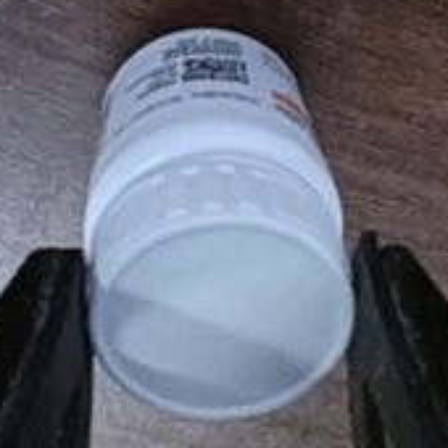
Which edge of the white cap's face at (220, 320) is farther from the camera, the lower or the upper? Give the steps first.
Normal (right, down, forward): x=0.10, y=0.37, z=-0.92
Result: The lower edge

